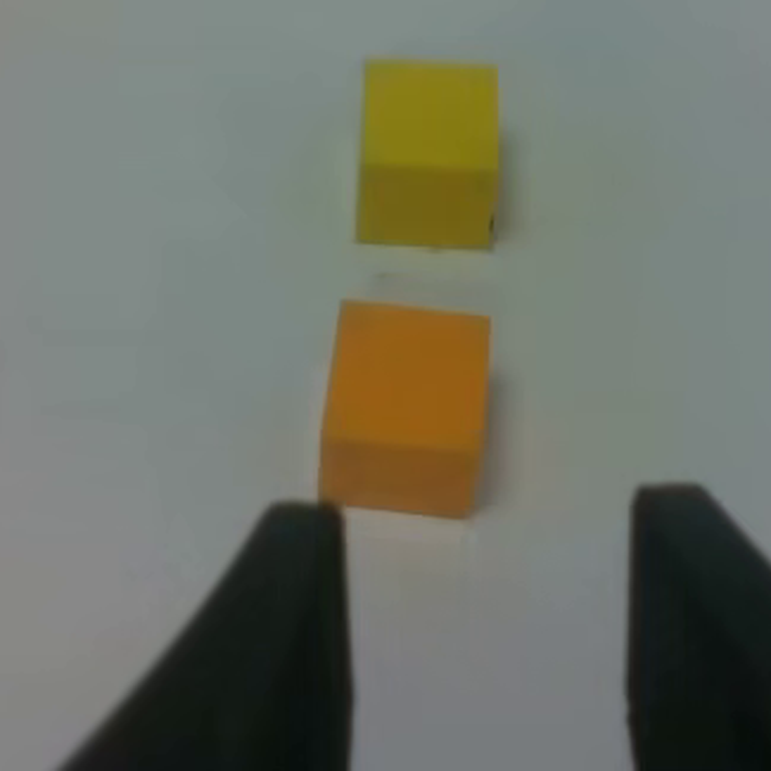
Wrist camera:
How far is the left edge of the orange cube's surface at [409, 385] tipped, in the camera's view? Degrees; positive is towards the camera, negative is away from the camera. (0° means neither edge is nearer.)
5
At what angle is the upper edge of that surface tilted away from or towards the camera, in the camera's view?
Away from the camera by 30 degrees
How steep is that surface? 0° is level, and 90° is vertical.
1 degree
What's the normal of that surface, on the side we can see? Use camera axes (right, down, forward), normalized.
x=0.05, y=-0.49, z=-0.87
